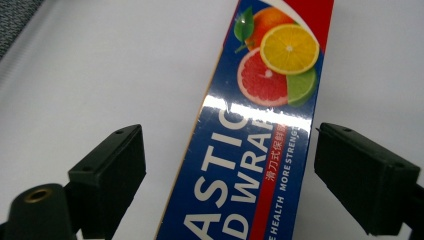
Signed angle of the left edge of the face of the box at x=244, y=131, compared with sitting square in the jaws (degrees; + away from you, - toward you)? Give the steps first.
Normal (right, down, forward): (-0.10, -0.34, -0.93)
Line between the fingertips: (1.00, 0.01, 0.01)
Result: 6
